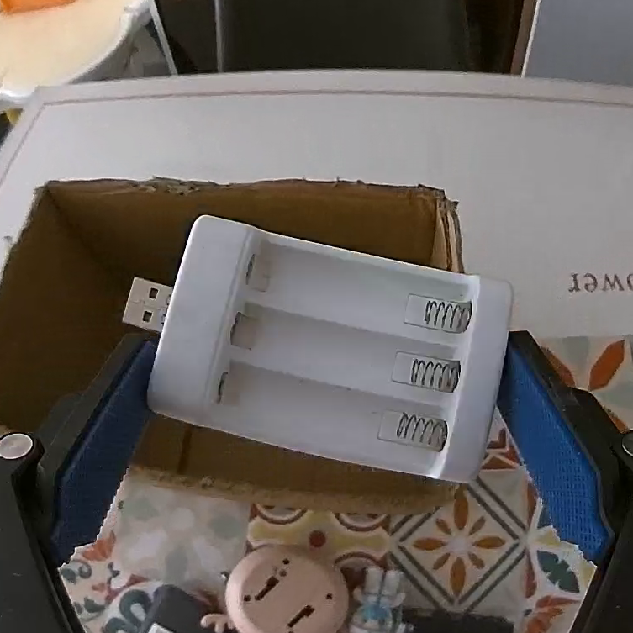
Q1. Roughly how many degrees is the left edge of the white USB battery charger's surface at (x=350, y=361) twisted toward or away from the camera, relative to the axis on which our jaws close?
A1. 0°

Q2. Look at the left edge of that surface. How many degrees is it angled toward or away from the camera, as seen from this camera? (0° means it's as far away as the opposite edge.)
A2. toward by 3°

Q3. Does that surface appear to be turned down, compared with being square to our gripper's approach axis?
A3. no

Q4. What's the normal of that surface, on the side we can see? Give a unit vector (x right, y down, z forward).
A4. (-0.01, -0.11, -0.99)

